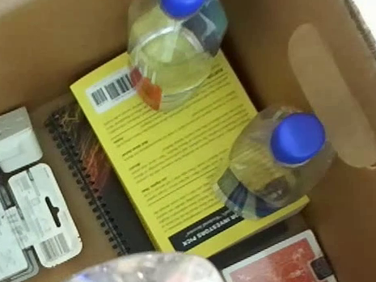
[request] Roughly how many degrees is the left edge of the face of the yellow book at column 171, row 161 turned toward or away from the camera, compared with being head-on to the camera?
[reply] toward by 4°
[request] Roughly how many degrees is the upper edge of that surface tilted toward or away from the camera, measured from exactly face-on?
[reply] away by 10°
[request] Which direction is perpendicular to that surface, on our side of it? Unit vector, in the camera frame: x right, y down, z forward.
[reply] [0.09, -0.20, -0.98]
